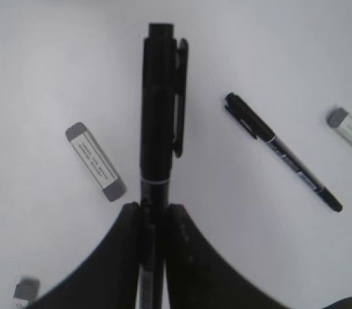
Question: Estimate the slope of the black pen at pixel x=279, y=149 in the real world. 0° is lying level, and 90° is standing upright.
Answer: 1 degree

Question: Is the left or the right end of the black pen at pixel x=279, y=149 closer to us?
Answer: the left end

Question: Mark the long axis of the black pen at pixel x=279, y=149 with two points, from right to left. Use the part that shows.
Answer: x=341, y=210 and x=226, y=96

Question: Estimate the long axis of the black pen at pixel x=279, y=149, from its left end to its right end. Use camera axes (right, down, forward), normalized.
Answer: x=0.71, y=0.65, z=0.28

